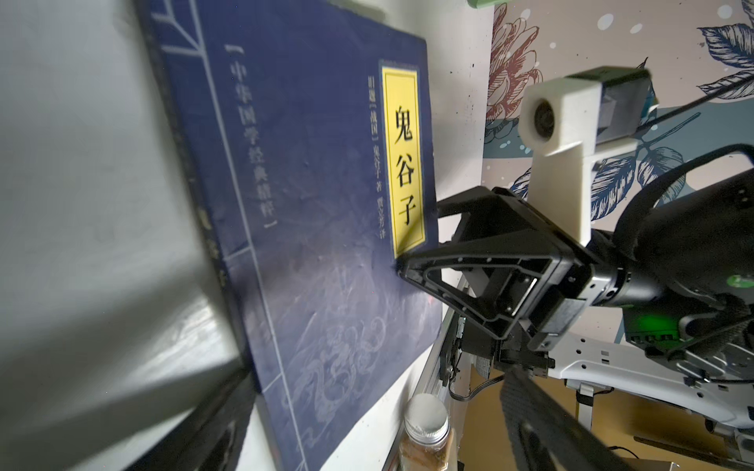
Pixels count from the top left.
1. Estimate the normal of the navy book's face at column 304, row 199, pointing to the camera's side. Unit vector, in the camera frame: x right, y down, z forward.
(0.80, 0.17, -0.58)
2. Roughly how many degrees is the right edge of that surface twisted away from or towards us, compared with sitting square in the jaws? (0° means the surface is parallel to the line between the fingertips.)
52° away from us.
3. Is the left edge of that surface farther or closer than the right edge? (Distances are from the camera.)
Closer.
